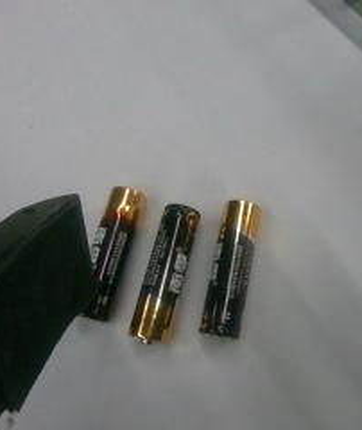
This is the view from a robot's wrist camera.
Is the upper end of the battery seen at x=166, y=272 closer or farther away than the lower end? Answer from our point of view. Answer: Farther away
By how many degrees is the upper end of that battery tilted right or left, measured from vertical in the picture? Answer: 16° right
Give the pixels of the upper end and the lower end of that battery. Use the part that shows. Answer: x=185, y=205 and x=146, y=343
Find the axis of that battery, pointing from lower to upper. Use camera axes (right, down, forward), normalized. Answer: [0.25, -0.92, 0.31]
